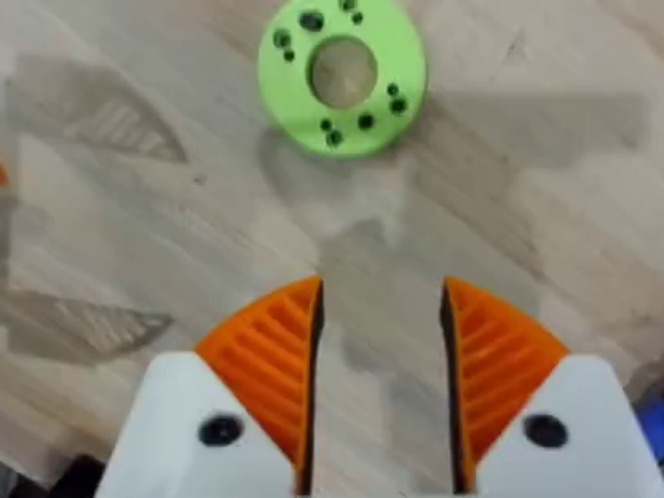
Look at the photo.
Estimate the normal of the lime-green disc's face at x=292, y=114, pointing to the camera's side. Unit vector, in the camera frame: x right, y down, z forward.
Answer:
x=-0.09, y=0.24, z=-0.97
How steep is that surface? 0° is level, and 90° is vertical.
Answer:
2 deg
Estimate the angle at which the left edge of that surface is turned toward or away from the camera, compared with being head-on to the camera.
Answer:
Away by 9 deg
